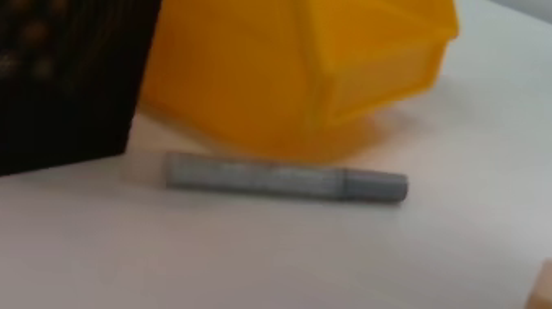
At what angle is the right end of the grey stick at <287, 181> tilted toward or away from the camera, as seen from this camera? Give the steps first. Ends: right <407, 191>; left <162, 170>
Axis, left to right (right, down, forward): (0.97, 0.12, 0.22)
Result: away from the camera by 14 degrees
